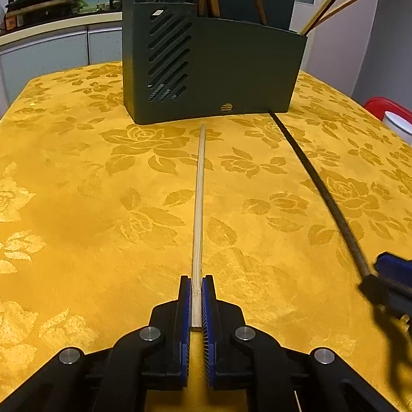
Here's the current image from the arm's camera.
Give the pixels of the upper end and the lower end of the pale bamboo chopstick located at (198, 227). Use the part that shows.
(201, 124) and (194, 331)

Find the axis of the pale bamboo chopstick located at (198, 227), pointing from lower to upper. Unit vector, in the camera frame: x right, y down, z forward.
[0.01, -0.68, 0.73]

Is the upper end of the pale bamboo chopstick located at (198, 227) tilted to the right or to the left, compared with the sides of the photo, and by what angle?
To the right by 2°

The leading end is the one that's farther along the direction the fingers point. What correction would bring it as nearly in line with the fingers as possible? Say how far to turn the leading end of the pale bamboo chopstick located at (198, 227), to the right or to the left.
Turn it to the left by 3°

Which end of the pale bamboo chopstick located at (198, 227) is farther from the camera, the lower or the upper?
The upper end

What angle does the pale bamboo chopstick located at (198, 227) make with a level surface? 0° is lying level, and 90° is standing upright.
2°

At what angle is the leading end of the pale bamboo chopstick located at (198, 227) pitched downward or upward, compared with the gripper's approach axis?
Upward by 31°

